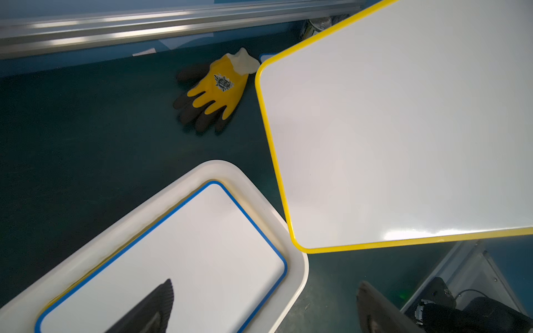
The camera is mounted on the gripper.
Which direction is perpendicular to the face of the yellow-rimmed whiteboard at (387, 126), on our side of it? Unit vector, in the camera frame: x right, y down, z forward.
(-0.32, 0.18, -0.93)
